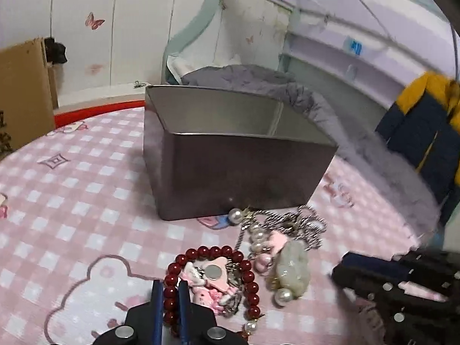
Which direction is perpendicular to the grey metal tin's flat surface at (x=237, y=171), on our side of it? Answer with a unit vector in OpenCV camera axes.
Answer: [0.39, 0.60, -0.70]
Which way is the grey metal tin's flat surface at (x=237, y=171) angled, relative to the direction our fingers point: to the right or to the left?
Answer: Right
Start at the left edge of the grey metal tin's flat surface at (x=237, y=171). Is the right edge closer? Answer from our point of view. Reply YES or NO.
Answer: NO
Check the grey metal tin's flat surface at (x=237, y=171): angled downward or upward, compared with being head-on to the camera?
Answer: Down
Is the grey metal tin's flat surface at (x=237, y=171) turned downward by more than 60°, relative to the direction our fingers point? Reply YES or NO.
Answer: NO
